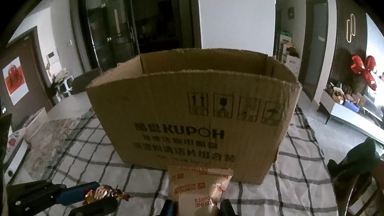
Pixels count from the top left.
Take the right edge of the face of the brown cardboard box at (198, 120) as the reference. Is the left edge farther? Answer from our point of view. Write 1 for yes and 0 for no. 1
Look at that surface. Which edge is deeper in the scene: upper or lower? Lower.
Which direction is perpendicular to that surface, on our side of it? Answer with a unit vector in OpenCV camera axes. x=-0.26, y=0.52, z=-0.81
